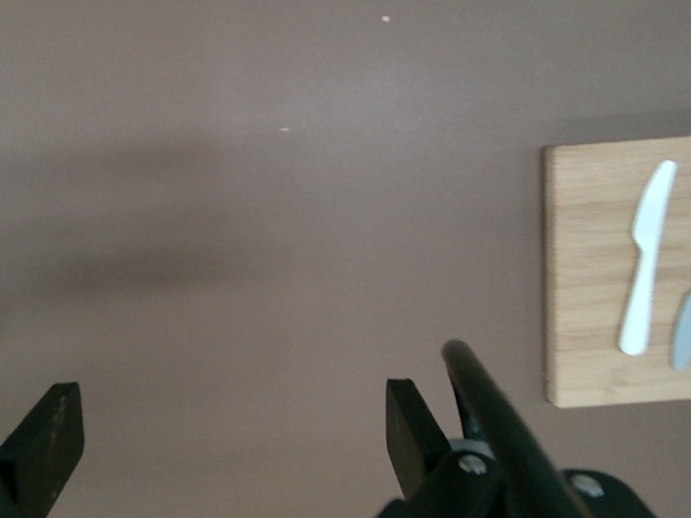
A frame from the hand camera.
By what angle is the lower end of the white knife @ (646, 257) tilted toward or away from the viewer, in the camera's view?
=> 8 degrees away
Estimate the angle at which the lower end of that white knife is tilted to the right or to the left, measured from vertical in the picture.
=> 8 degrees left
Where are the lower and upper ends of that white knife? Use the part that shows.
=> (632, 355) and (660, 160)
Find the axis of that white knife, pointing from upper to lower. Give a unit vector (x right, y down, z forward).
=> x=-0.09, y=0.98, z=0.20
